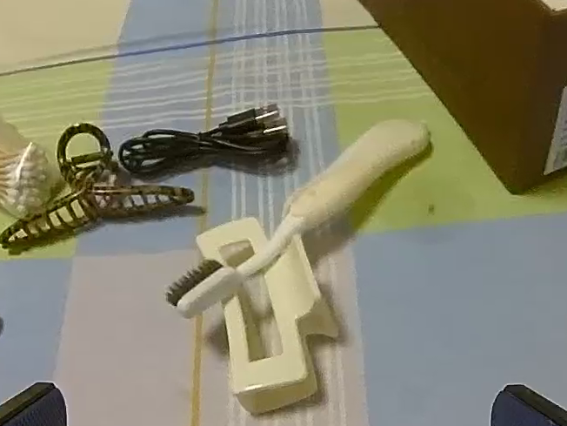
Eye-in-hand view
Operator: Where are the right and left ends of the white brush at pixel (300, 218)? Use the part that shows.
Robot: (418, 117) and (182, 320)
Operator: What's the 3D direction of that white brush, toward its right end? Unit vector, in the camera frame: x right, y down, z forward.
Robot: [0.65, -0.54, 0.54]
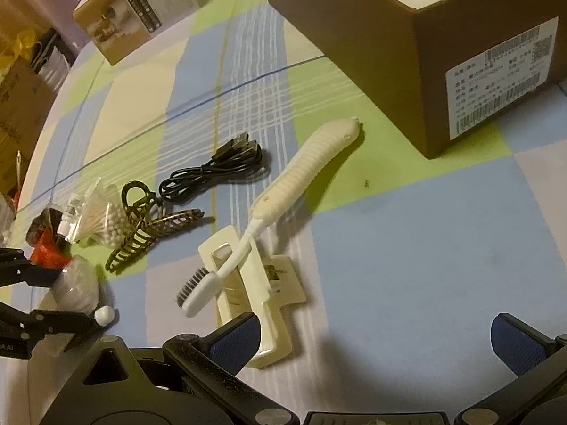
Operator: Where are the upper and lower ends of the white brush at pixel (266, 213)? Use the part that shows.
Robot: (350, 114) and (189, 316)
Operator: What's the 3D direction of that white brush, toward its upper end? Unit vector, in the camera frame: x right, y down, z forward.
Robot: [0.59, -0.74, 0.33]
